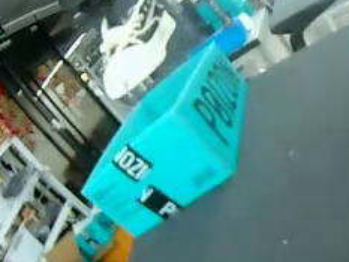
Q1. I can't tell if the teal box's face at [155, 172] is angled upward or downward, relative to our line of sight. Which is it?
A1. Downward.

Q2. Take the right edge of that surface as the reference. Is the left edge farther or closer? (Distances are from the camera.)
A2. Farther.

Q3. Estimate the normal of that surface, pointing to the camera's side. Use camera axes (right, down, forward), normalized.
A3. x=-0.22, y=0.49, z=-0.84

